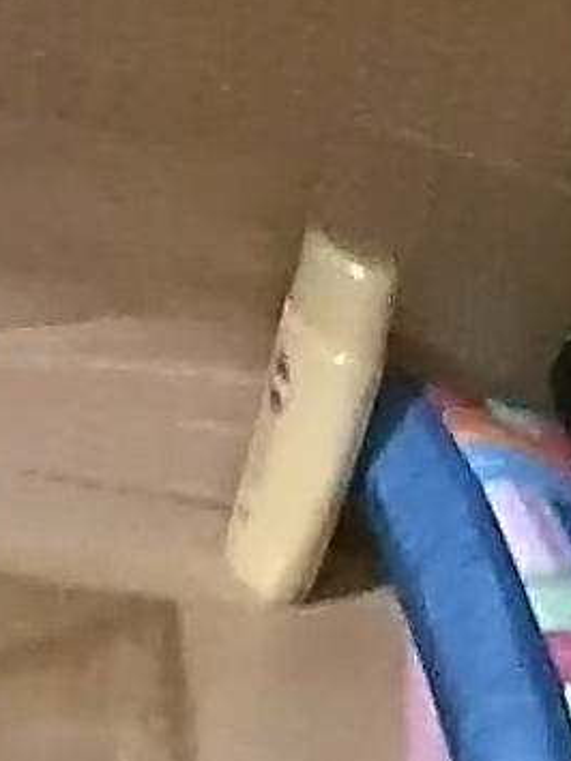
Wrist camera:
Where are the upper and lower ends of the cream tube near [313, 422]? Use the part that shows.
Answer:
[356, 243] and [260, 598]
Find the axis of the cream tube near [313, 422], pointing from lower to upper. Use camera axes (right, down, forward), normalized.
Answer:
[0.27, -0.88, -0.39]
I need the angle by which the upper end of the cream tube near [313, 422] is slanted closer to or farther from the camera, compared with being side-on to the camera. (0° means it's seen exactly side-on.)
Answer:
closer by 24°
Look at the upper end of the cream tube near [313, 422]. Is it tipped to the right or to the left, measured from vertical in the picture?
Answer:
right
